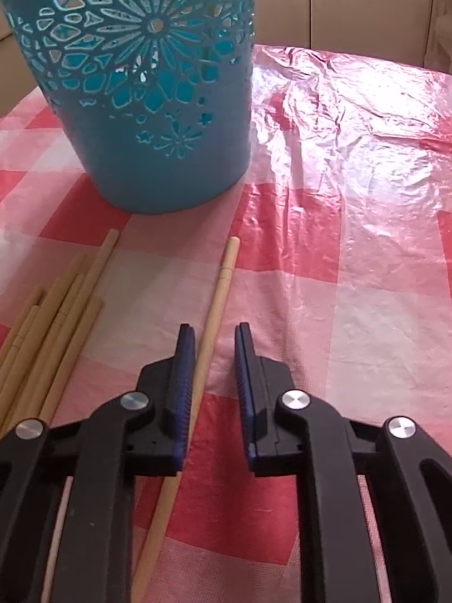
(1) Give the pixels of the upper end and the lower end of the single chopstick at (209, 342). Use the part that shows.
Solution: (233, 236) and (184, 446)
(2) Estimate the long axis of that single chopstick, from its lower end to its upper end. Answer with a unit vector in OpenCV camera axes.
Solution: [0.18, -0.86, 0.48]
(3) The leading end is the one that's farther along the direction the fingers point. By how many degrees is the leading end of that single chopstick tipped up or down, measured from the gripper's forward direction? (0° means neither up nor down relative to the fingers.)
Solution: 38 degrees up
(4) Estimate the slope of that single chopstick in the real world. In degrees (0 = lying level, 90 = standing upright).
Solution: 1 degree
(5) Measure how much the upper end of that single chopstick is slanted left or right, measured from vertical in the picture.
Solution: 13 degrees right
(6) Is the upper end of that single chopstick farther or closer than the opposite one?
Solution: farther
